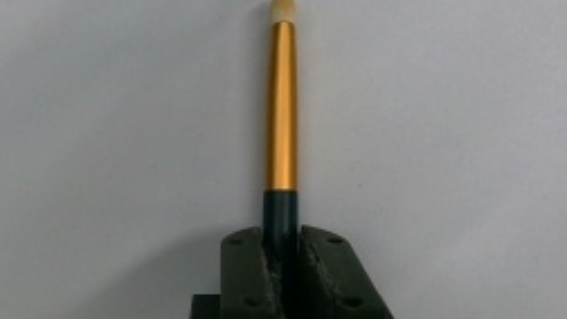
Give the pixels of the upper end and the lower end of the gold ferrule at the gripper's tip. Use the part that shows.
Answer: (283, 23) and (280, 189)
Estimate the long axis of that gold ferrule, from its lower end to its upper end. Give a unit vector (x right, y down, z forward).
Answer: x=0.01, y=-0.99, z=0.17
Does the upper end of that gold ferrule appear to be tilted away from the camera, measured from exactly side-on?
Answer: yes
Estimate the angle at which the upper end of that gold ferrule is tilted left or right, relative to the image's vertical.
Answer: right by 1°
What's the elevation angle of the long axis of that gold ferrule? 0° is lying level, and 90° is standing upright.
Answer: 0°
